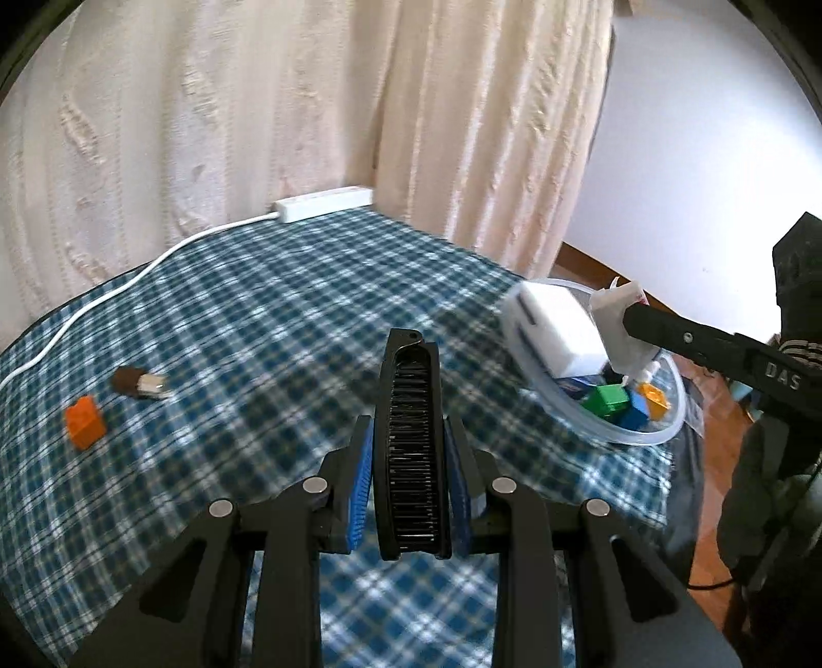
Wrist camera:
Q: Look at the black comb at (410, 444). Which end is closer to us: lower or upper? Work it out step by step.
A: Ends: upper (406, 328); lower (413, 559)
Axis, lower to upper (right, down, forward): [-0.03, -0.70, 0.71]
Result: the lower end
